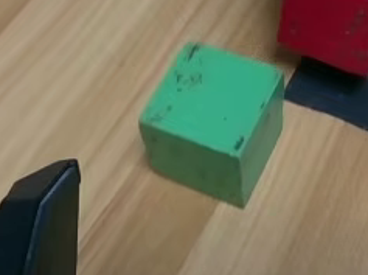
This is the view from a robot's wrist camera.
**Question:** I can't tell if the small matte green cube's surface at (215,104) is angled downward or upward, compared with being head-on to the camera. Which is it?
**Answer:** Up.

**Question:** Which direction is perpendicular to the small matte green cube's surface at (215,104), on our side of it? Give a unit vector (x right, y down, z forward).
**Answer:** x=-0.10, y=-0.50, z=-0.86

